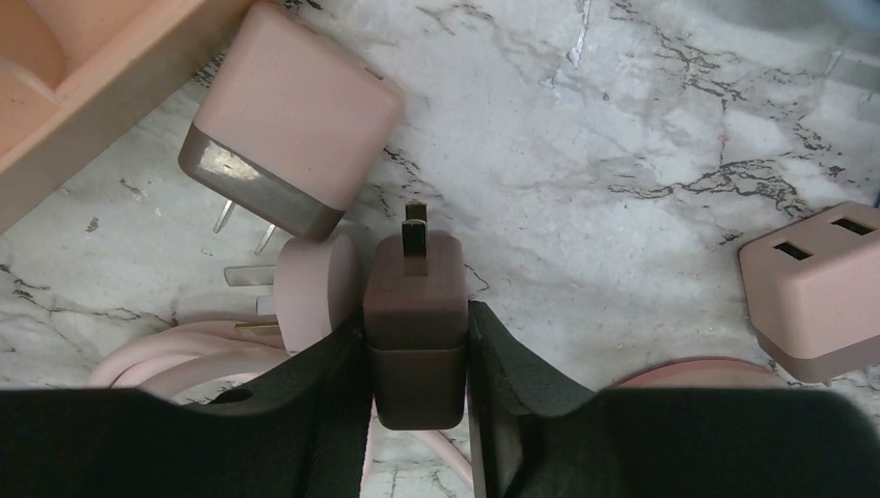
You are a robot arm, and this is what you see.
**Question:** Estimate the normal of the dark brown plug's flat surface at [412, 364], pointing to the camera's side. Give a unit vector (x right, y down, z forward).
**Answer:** (0.01, 0.46, -0.89)

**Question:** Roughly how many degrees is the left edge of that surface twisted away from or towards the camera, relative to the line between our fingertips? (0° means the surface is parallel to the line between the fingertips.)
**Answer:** 0°

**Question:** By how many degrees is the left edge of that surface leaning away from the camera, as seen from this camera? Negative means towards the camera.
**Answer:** 3

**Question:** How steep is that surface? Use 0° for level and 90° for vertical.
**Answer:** 2°

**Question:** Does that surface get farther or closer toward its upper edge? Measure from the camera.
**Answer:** Closer

